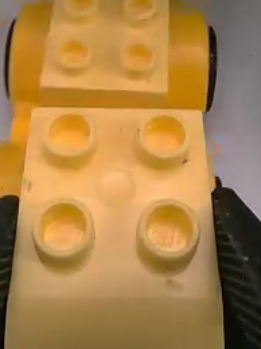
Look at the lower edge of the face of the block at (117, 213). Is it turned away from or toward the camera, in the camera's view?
Toward

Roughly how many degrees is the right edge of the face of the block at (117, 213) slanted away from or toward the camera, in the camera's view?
1° away

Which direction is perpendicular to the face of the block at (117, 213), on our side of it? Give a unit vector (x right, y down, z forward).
x=0.03, y=-0.52, z=-0.85

